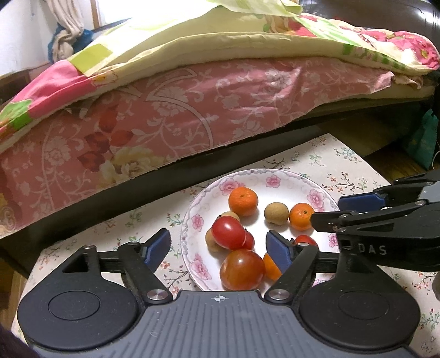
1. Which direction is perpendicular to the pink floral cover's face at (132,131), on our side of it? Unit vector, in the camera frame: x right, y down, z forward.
[0.33, 0.31, -0.89]
